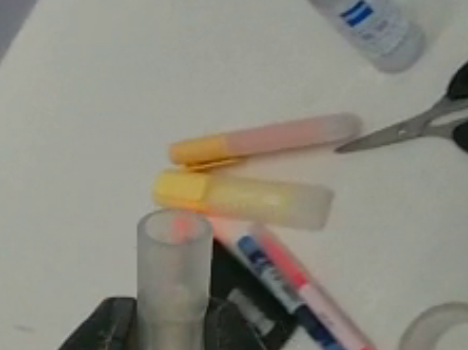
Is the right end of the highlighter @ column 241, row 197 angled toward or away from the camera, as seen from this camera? Toward the camera
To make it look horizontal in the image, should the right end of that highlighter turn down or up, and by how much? Turn it up by 8°
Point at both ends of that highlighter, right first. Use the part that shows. column 330, row 210 and column 153, row 184
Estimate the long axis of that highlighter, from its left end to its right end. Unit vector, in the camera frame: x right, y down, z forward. x=0.84, y=0.11, z=-0.53
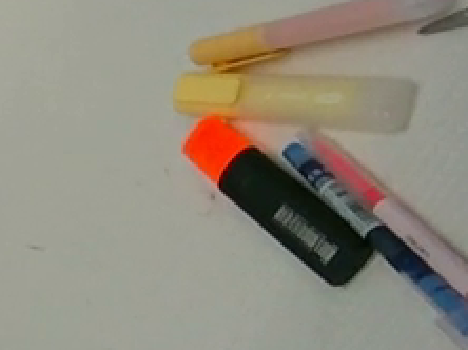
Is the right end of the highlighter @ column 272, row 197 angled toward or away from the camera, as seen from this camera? Toward the camera
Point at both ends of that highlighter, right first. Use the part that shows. column 359, row 271 and column 192, row 129
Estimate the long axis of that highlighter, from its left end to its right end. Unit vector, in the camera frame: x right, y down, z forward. x=0.59, y=0.57, z=-0.58
